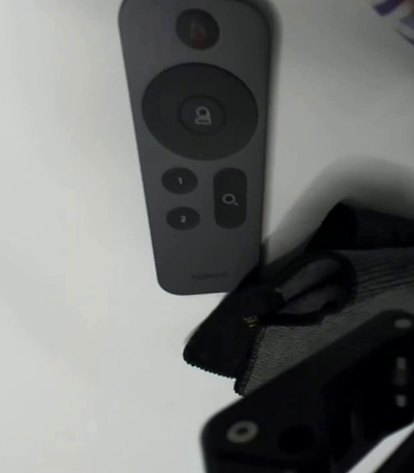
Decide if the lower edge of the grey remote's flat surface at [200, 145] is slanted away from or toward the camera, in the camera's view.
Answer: away from the camera
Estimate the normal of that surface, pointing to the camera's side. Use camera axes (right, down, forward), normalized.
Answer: (0.01, 0.67, -0.74)
